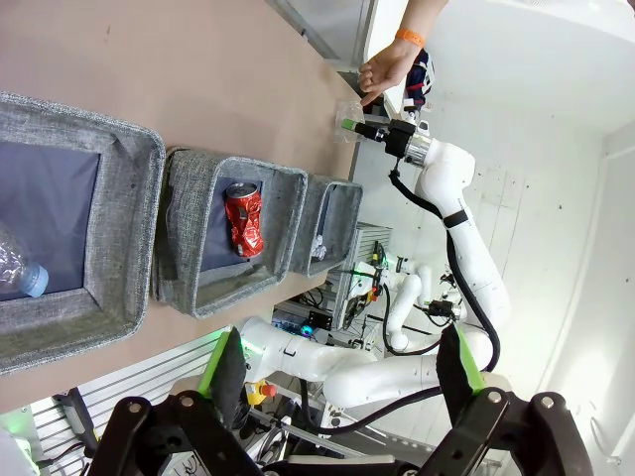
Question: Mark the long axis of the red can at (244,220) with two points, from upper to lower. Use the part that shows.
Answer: (239,182) and (250,257)

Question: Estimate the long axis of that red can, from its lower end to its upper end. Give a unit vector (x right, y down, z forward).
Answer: x=-0.02, y=-0.84, z=-0.54

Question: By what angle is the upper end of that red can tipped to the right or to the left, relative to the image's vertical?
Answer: to the left by 8°

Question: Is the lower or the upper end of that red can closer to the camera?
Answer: the upper end

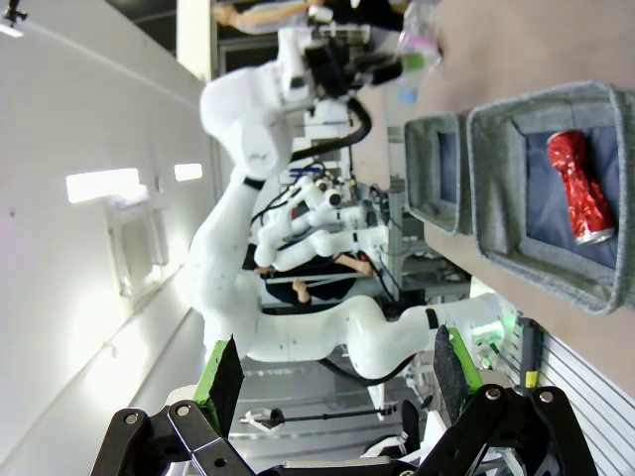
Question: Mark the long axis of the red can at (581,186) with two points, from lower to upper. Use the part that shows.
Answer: (596,243) and (562,130)

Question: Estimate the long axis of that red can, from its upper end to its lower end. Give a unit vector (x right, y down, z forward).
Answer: x=0.11, y=0.96, z=-0.25

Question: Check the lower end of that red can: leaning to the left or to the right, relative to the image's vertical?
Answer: to the right

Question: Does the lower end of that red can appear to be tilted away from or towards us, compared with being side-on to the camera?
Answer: towards us

